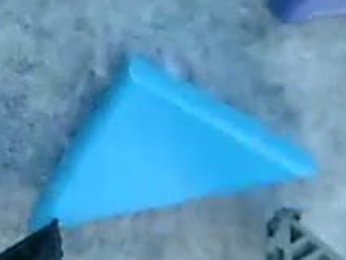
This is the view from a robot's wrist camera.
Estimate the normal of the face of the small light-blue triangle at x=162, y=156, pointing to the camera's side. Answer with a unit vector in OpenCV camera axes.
[0.06, 0.50, -0.87]
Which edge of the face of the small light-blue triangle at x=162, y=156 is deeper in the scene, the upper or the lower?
The lower edge
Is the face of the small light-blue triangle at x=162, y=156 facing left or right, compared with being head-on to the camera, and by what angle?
Right by 3°
